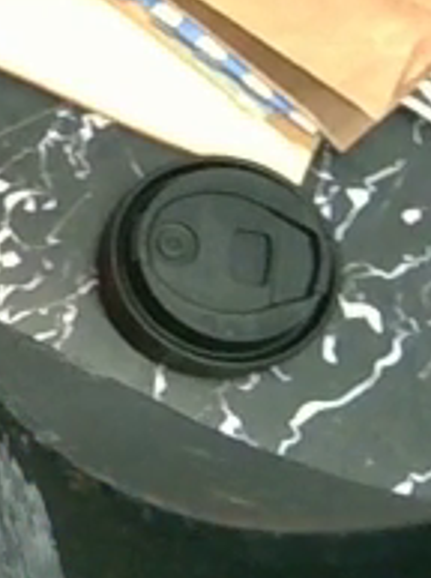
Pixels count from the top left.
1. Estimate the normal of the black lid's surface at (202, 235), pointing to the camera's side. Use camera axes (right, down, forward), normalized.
[0.22, -0.20, -0.95]
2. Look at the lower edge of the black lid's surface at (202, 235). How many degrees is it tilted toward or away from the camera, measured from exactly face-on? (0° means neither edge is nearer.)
14° toward
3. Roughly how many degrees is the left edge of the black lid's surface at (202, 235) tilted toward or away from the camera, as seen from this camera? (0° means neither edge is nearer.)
12° toward
